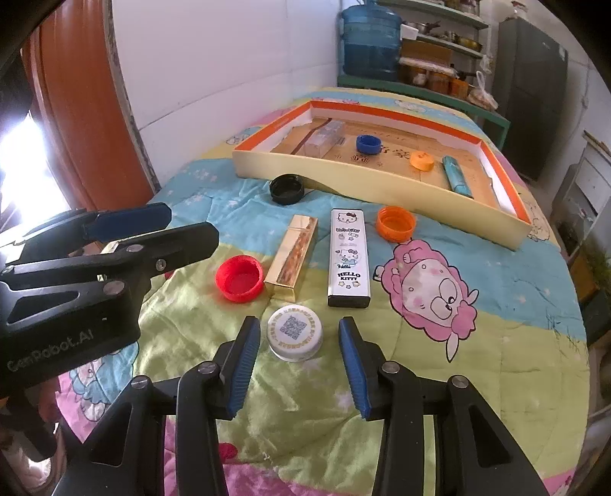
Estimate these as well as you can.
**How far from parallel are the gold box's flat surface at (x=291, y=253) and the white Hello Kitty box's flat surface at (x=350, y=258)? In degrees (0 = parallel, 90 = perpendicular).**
1 degree.

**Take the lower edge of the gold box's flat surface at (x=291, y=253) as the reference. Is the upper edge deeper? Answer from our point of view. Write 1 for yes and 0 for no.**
1

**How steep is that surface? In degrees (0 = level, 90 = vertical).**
1 degree.

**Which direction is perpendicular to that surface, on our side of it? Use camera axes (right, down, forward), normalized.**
(-0.04, -0.66, -0.75)

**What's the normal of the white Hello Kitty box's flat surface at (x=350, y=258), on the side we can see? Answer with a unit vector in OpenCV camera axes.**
(-0.07, -0.66, -0.75)

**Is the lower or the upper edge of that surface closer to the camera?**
Lower.

